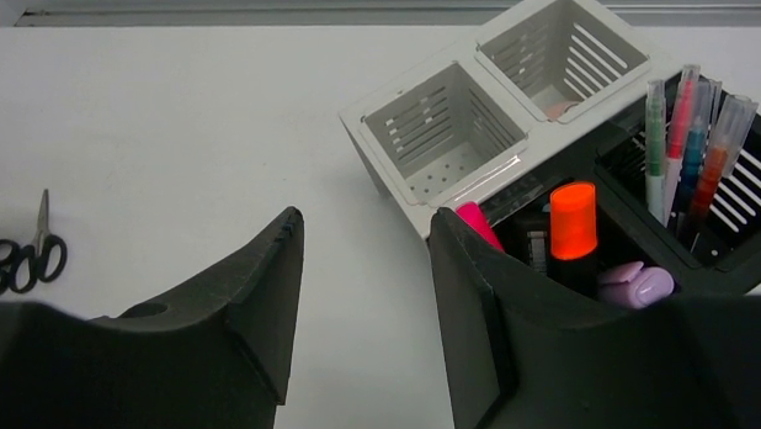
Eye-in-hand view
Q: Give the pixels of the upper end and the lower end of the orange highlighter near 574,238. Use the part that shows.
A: 572,183 and 575,295
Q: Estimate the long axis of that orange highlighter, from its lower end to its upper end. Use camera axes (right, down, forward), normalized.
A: (-0.14, -0.89, -0.43)
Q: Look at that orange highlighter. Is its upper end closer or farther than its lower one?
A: Closer.
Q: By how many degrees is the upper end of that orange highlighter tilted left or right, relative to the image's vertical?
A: Left by 1°.
